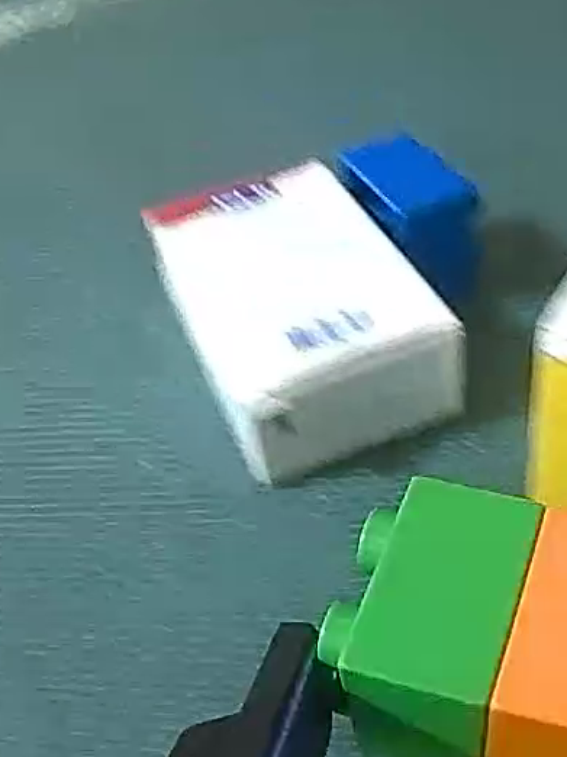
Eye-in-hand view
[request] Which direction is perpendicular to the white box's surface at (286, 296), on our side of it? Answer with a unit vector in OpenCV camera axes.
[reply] [-0.16, -0.71, -0.68]
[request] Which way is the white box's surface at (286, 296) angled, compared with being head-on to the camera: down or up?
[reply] Up
